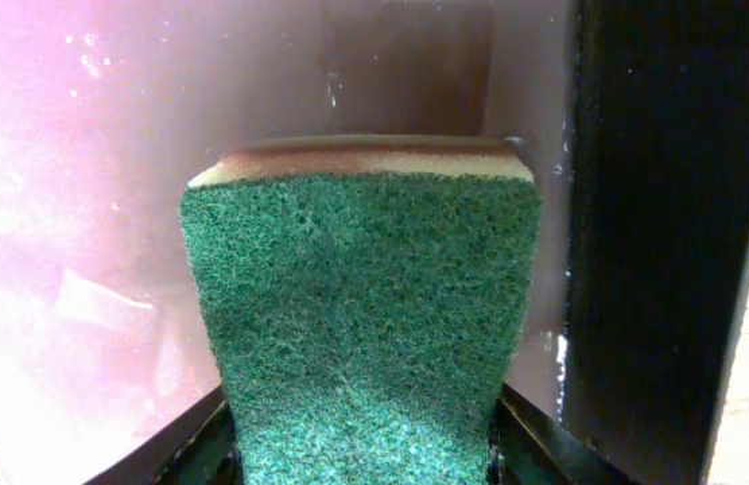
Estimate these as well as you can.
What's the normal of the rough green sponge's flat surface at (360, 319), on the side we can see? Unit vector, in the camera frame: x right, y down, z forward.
[-0.04, 0.38, -0.92]
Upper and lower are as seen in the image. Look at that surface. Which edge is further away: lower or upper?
the lower edge
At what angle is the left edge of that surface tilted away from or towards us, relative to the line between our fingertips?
3° away from us
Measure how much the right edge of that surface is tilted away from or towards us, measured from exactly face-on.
5° towards us
